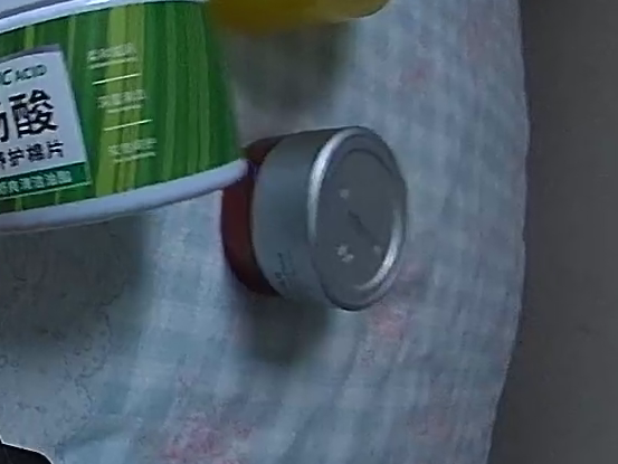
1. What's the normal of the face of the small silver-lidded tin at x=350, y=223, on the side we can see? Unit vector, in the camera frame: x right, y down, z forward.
(0.73, 0.07, -0.68)
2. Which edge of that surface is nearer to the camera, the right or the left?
the left edge
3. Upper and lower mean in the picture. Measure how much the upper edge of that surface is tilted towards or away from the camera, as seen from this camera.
towards the camera by 6°
